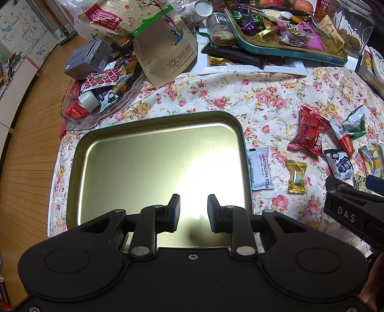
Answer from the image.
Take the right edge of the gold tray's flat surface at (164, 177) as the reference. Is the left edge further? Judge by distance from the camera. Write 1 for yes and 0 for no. 1
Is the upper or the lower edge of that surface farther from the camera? the upper edge
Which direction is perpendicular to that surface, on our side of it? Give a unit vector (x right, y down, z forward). (-0.18, -0.32, -0.93)
